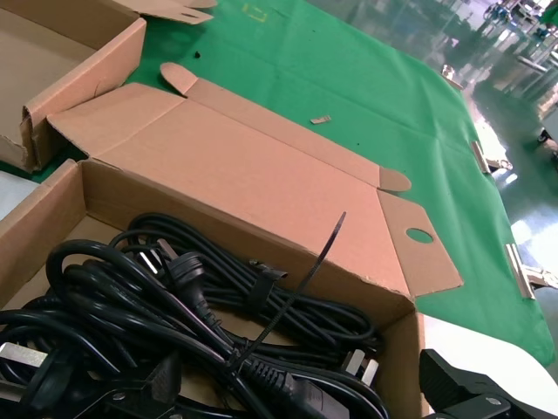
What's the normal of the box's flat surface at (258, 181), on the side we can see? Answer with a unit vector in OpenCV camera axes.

x=0.41, y=-0.76, z=-0.51

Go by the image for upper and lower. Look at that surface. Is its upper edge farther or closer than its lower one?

farther

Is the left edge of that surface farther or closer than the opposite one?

closer

